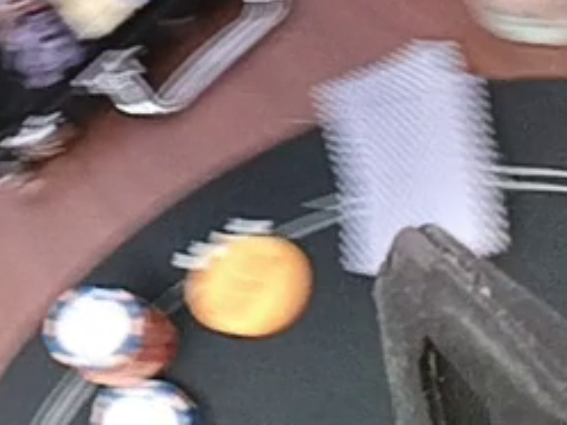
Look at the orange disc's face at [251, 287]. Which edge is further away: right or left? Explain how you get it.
Normal (right, down, forward): (-0.34, -0.30, -0.89)
Result: Left.
